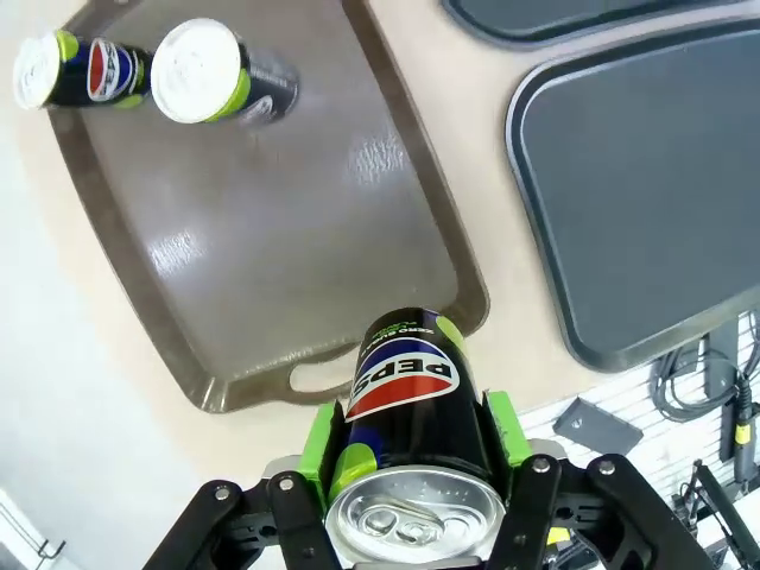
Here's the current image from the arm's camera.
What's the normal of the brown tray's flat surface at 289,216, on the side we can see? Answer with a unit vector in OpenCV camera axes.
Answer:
(-0.08, 0.36, -0.93)
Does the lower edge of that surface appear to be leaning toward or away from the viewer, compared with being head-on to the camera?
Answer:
Away
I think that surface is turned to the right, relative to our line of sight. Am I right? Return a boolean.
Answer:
False
